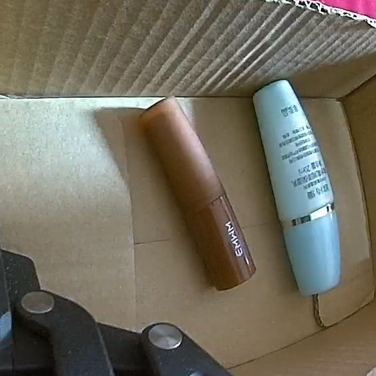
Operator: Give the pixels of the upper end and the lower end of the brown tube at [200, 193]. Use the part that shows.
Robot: [156, 103] and [235, 286]
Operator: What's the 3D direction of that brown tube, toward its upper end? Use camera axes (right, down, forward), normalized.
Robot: (-0.43, -0.90, -0.03)
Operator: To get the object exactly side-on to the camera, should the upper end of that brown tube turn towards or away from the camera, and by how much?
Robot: turn it away from the camera by 4 degrees
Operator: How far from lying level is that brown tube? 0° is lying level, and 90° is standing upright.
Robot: 1 degree
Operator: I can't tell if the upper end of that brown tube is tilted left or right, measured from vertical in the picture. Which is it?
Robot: left
